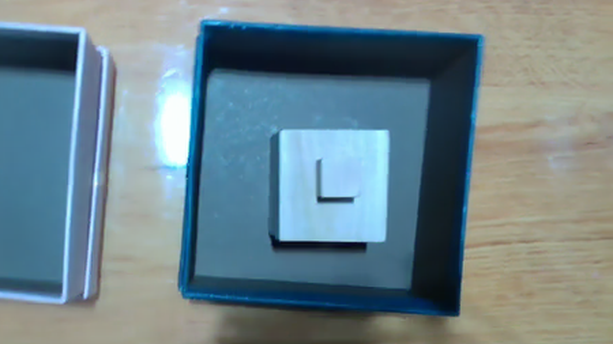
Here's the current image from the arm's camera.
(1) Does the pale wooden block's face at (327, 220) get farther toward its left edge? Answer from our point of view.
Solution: no
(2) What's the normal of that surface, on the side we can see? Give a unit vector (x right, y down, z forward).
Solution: [0.13, -0.01, -0.99]
